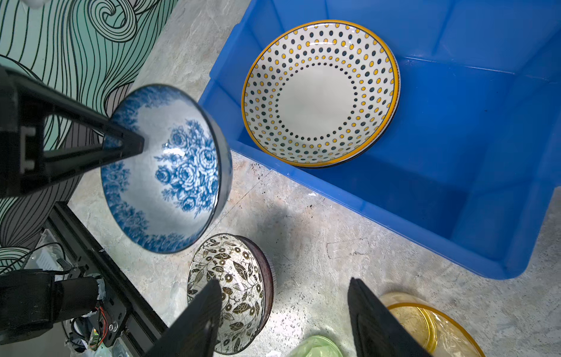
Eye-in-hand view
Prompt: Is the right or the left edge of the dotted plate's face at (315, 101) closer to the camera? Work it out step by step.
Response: Normal (right, down, forward): (-0.28, -0.22, -0.94)
Result: right

